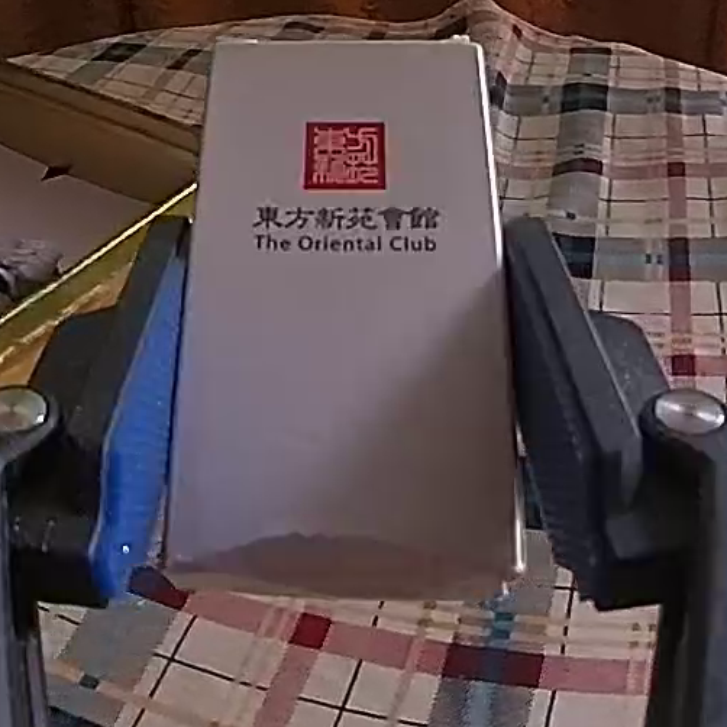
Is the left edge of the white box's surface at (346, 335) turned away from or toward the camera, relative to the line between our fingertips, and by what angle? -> 2 degrees away from the camera.
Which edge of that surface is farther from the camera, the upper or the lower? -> The upper edge.
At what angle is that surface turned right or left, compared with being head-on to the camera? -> 1 degree left.
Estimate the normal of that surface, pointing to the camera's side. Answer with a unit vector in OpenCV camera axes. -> x=0.00, y=-0.30, z=-0.95
